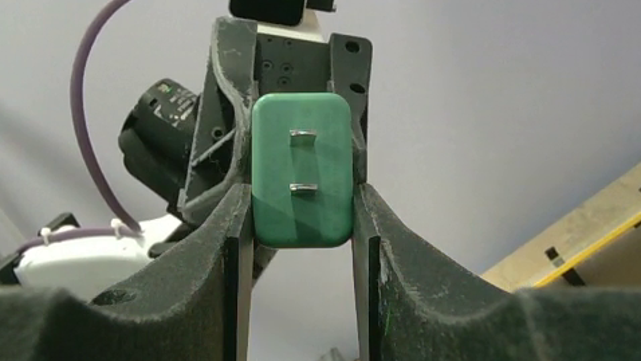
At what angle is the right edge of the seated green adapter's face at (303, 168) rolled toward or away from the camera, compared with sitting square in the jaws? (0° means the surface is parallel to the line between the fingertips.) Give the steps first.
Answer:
Normal (right, down, forward): [0.10, -0.18, -0.98]
Line between the fingertips: [1.00, -0.01, 0.02]
Result: 5 degrees away from the camera.
